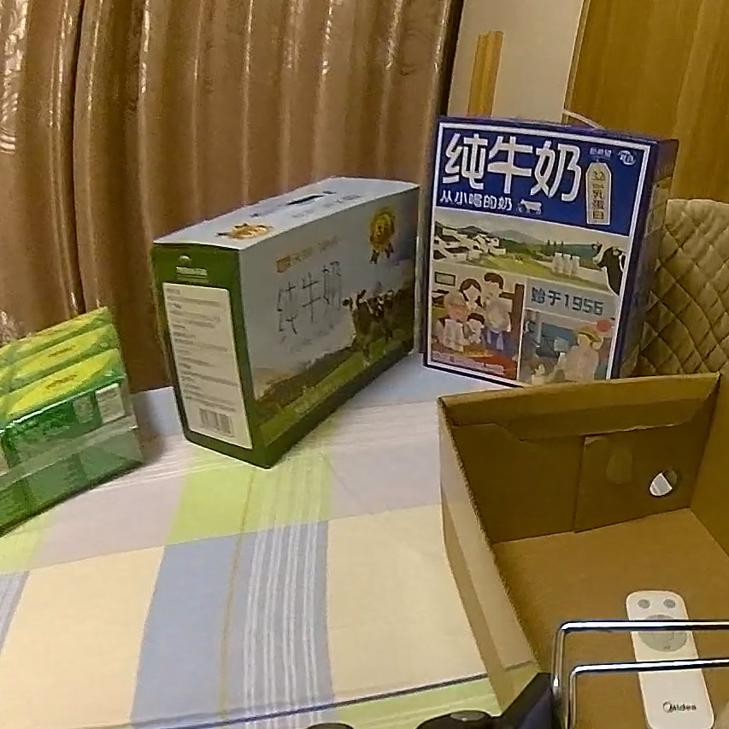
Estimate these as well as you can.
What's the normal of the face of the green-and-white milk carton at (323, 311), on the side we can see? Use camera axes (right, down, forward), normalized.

(0.82, 0.19, -0.54)

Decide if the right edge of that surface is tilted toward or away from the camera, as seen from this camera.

Away from the camera

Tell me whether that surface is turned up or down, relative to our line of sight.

Down

